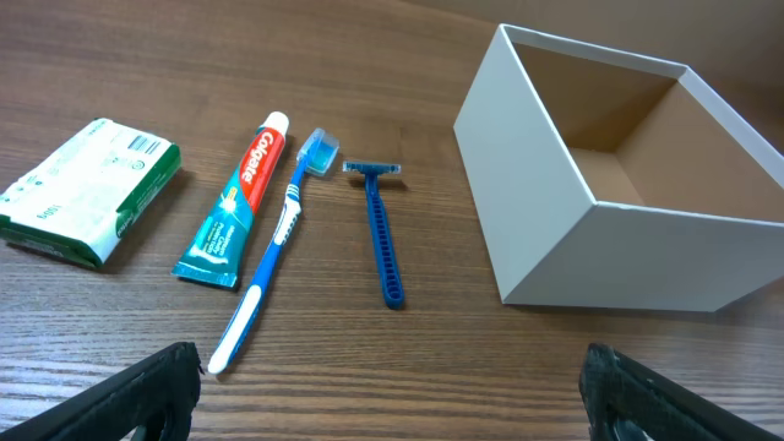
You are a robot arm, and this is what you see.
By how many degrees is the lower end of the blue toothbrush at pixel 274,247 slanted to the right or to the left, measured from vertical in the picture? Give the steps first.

Ends: lower 219,376; upper 325,131
Result: Left by 23°.

